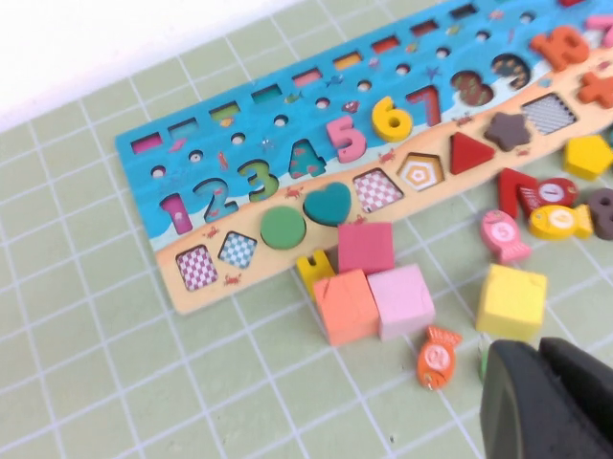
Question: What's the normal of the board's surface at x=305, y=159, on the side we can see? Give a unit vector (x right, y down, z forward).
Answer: x=-0.09, y=-0.46, z=-0.88

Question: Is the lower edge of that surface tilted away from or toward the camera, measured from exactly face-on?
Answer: toward

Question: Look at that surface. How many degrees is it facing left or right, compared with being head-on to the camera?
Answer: left by 7°

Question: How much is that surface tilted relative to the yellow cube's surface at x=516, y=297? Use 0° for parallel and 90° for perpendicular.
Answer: 2°

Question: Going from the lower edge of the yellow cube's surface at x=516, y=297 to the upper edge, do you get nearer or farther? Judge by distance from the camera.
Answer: farther

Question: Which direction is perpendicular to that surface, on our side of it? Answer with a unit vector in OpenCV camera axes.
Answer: x=-0.12, y=-0.47, z=-0.87

